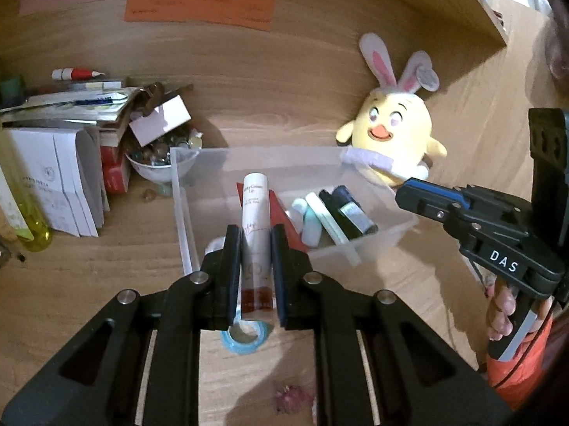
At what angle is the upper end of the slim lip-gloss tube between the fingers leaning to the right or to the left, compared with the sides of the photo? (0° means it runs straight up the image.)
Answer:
0 deg
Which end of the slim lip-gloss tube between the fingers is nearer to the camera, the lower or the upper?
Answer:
the lower end
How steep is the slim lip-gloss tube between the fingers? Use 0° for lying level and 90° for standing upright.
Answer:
12 deg
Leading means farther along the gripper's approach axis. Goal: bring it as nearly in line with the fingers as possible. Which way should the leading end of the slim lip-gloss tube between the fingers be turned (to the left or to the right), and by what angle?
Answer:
0 deg
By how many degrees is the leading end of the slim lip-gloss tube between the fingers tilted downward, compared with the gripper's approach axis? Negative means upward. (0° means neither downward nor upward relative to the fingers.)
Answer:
-33
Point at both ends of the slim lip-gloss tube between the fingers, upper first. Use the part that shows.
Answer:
(255, 172) and (257, 321)
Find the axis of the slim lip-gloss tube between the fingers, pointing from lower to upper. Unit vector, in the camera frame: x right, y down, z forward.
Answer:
x=-0.08, y=-0.85, z=0.52
